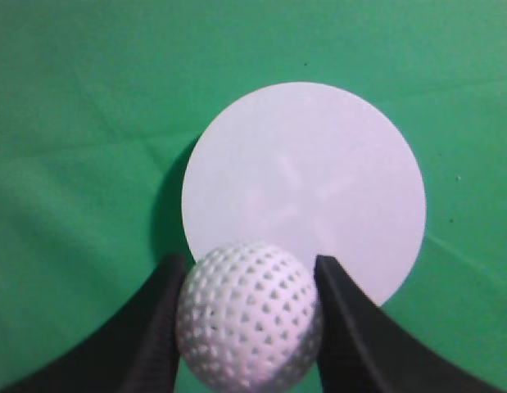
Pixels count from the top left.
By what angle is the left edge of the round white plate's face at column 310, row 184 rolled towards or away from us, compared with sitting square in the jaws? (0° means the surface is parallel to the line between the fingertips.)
1° towards
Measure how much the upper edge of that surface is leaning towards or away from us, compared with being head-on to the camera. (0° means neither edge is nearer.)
6° away
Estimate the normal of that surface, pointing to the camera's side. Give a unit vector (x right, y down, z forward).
x=0.04, y=-0.08, z=-1.00
